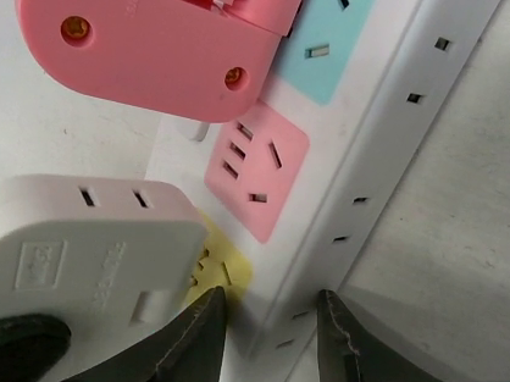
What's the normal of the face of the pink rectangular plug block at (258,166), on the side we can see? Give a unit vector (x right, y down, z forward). [-0.72, 0.05, -0.69]
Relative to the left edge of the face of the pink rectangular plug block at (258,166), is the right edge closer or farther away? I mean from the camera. closer
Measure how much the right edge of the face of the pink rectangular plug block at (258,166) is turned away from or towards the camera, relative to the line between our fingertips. towards by 42 deg
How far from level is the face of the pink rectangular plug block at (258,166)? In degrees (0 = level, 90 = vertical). 2 deg
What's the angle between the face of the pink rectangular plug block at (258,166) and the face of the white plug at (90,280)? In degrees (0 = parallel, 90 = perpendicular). 82 deg
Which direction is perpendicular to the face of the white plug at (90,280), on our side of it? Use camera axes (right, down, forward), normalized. [0.48, 0.56, -0.67]
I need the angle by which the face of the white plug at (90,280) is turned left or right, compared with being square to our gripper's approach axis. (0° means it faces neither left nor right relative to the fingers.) right by 32 deg
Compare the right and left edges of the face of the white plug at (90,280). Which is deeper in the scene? right
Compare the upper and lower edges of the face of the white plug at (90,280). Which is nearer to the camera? upper
